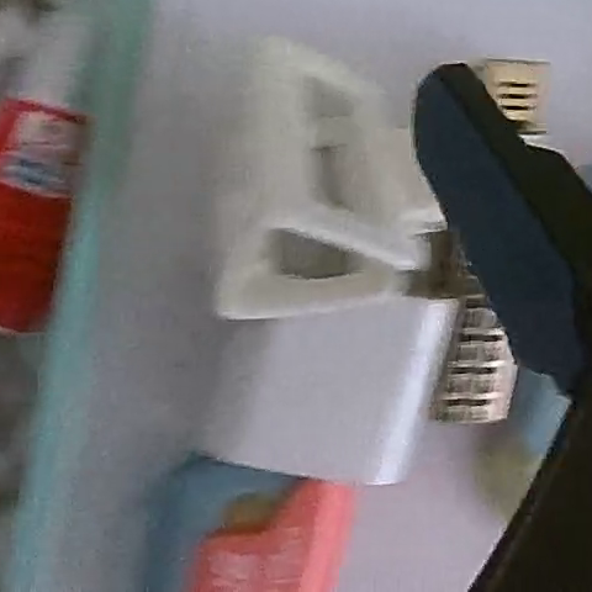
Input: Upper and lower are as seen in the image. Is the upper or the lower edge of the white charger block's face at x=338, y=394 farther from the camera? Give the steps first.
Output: Normal (right, down, forward): (0.10, 0.14, -0.98)
Result: The lower edge
